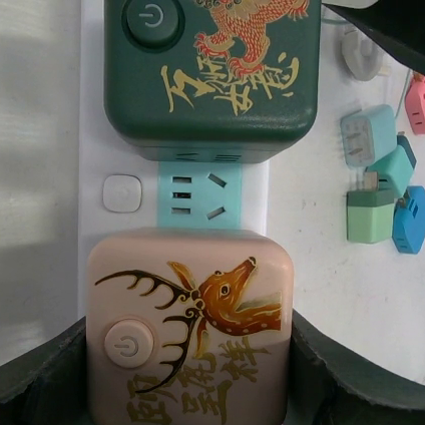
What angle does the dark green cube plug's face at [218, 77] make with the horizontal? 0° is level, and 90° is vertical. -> 40 degrees.
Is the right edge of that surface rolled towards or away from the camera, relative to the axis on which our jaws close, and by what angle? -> 1 degree away from the camera.
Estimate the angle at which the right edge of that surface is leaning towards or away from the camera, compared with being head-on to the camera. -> 3 degrees away from the camera.
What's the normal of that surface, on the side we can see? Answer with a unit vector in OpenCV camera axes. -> (0.03, 0.02, -1.00)
